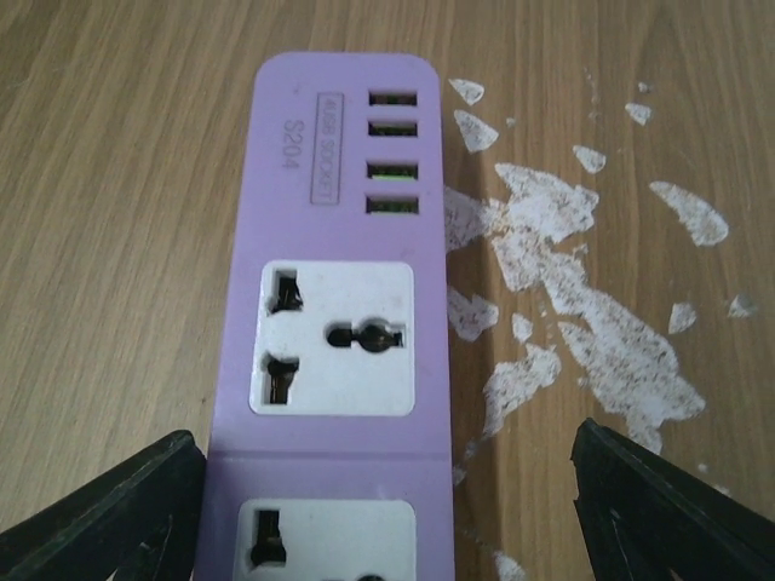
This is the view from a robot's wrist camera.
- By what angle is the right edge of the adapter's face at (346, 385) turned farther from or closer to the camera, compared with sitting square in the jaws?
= 3 degrees farther
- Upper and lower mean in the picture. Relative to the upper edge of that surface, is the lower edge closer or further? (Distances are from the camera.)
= Closer
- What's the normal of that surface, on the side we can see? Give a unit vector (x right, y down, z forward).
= [0.04, -0.35, -0.94]
